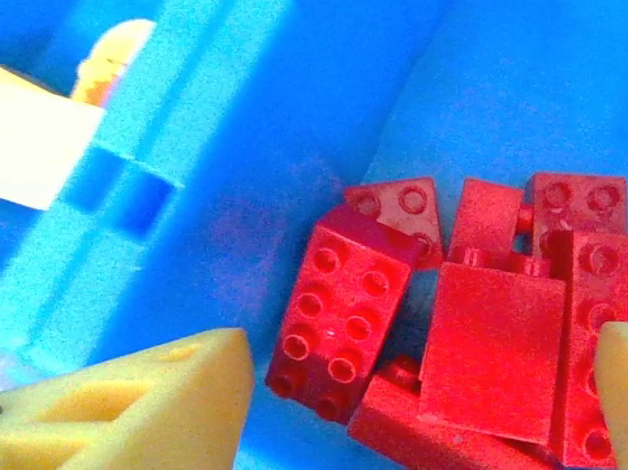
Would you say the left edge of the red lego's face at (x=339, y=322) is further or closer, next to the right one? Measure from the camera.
Further
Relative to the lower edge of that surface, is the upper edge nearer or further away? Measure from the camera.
Nearer
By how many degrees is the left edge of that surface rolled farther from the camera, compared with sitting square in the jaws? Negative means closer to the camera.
6
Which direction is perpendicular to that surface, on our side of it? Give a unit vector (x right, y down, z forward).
(-0.30, 0.21, -0.93)
